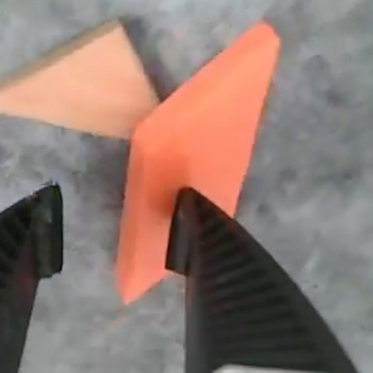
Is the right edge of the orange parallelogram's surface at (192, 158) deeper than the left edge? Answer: Yes
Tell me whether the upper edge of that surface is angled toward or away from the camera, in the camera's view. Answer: Toward the camera
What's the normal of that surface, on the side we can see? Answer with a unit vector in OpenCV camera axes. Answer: [0.50, 0.54, -0.67]
